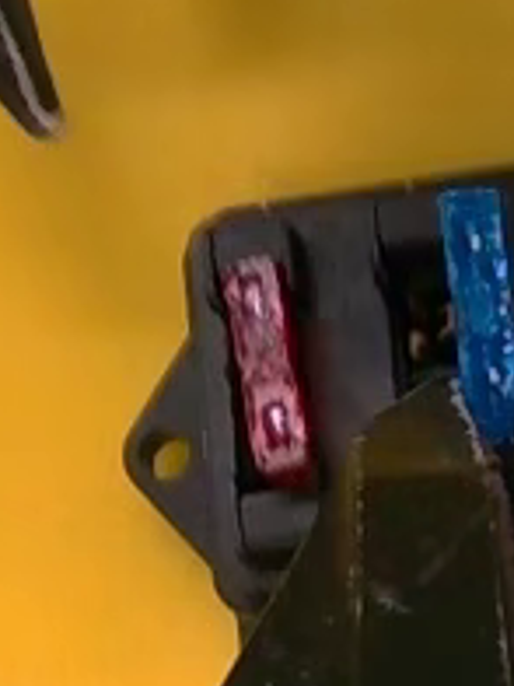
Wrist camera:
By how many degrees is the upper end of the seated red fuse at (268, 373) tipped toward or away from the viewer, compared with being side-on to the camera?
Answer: away by 13°
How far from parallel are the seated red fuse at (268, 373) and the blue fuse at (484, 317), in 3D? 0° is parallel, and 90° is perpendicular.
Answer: 23°
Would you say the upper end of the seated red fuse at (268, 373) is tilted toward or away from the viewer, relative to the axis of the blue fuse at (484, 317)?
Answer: toward
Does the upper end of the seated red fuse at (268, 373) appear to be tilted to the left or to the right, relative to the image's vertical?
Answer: left
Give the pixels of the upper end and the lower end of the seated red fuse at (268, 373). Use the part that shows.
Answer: (248, 255) and (287, 492)
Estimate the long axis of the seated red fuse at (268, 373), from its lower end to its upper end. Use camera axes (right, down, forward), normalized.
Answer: x=-0.16, y=-0.96, z=0.25
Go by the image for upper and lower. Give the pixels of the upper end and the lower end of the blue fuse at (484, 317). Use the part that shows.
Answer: (464, 184) and (504, 450)
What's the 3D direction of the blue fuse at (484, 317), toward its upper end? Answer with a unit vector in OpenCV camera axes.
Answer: x=-0.02, y=-0.80, z=0.60
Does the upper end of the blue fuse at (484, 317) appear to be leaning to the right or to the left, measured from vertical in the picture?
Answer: left
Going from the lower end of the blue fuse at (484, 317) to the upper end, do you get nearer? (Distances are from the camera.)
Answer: no
